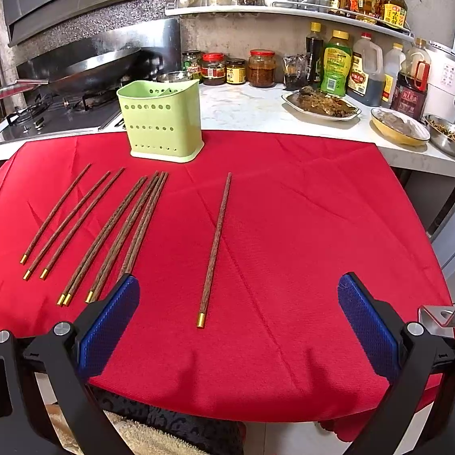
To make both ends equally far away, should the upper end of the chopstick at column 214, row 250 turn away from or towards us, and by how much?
turn it 38° towards us
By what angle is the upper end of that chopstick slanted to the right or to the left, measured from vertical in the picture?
11° right
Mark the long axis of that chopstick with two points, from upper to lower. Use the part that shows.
column 230, row 172 and column 199, row 328
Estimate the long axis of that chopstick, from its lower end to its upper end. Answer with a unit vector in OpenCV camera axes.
x=0.13, y=-0.76, z=0.64
